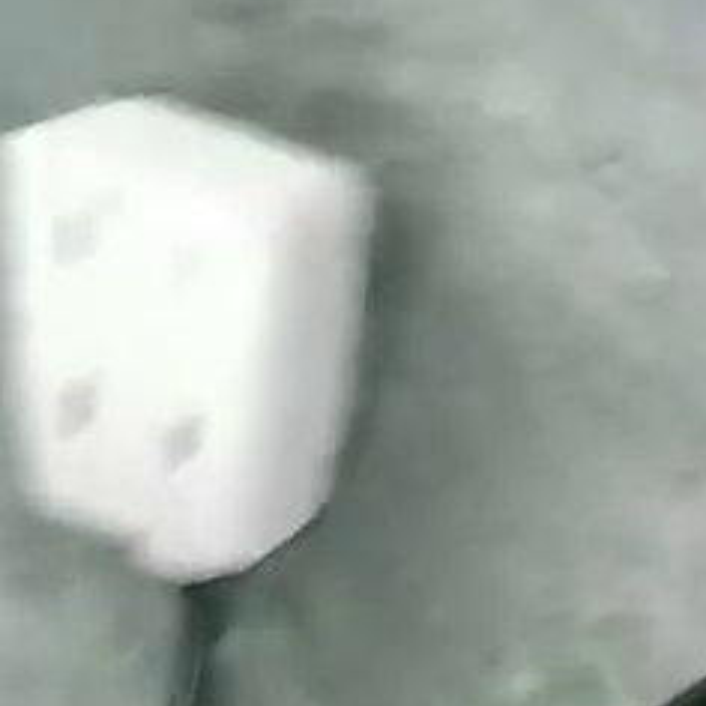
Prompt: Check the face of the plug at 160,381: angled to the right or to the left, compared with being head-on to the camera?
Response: Left.

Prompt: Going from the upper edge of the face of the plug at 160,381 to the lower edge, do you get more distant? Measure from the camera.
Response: Yep.

